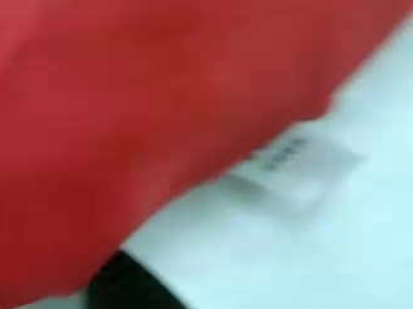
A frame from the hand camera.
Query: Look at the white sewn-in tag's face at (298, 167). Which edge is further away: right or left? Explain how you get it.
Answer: Normal (right, down, forward): [0.07, 0.25, -0.97]
Result: Right.
